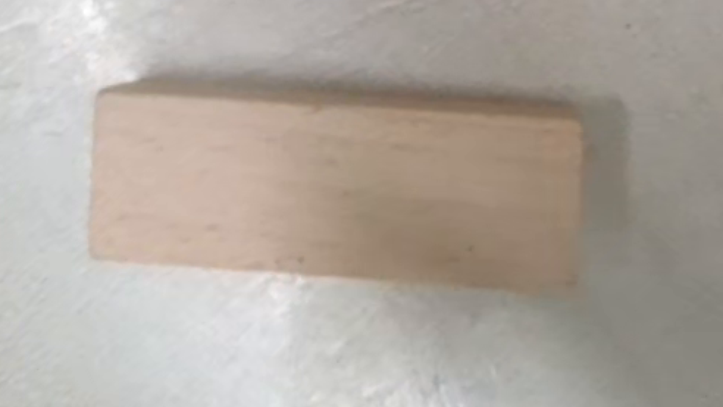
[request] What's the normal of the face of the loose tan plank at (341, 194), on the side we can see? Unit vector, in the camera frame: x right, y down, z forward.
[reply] (-0.18, 0.21, -0.96)
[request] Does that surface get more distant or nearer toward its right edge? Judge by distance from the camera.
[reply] Nearer
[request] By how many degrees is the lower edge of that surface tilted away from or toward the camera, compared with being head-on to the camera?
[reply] Away from the camera by 12 deg
